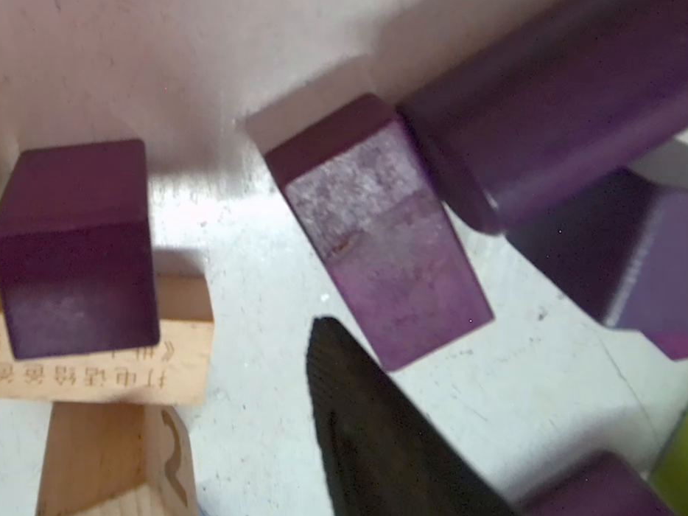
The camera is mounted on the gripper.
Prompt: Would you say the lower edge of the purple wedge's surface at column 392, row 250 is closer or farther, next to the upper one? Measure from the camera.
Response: farther

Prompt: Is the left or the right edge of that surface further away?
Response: right

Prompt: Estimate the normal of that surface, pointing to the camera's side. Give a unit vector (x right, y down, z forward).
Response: x=0.34, y=0.59, z=-0.73

